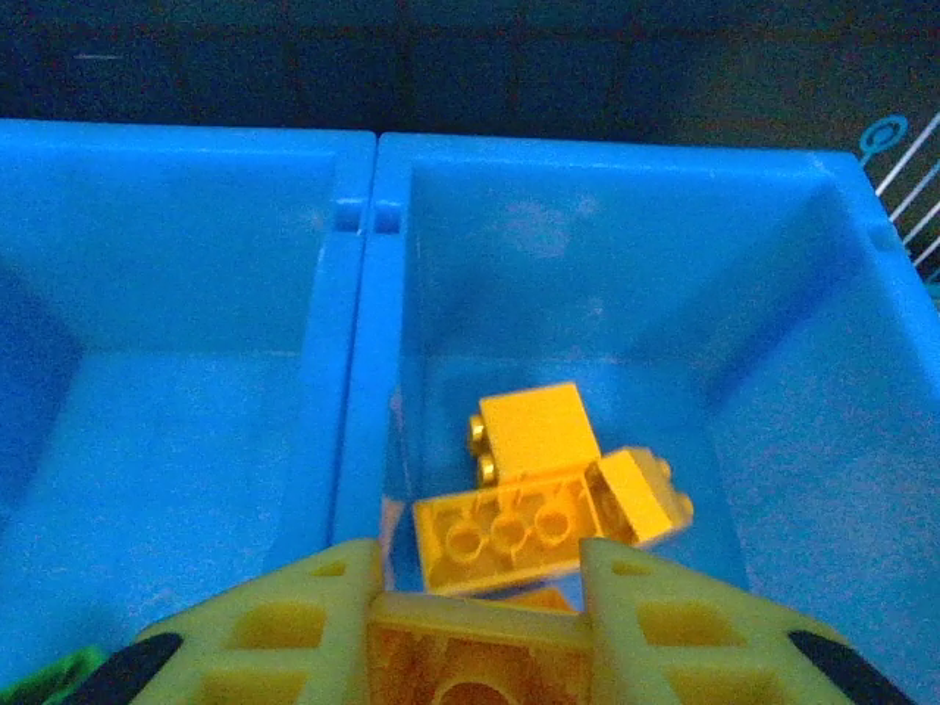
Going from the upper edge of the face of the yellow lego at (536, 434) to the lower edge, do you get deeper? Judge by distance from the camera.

Nope

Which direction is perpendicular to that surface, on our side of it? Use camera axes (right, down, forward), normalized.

(0.05, -0.49, -0.87)

